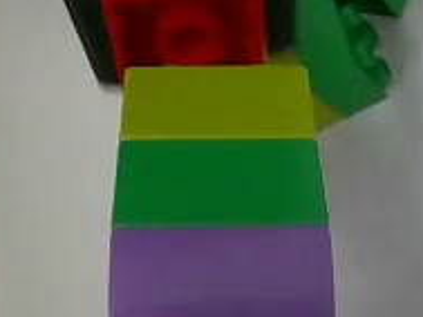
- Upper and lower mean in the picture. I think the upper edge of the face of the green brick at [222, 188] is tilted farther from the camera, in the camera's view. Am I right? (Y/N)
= Y
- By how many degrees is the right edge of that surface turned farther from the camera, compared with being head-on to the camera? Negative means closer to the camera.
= -2
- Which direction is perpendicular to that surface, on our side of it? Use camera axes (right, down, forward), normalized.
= (-0.04, -0.71, -0.70)
